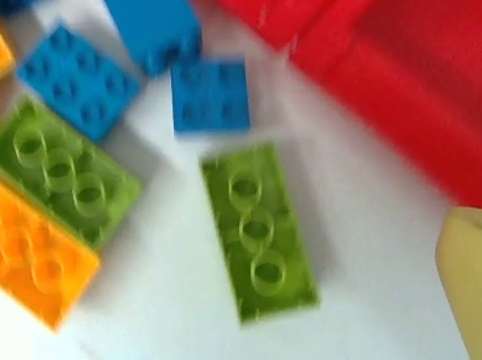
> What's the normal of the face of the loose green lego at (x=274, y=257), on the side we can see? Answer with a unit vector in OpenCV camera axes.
x=0.04, y=-0.01, z=-1.00
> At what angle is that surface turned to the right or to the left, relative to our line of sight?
right by 6°
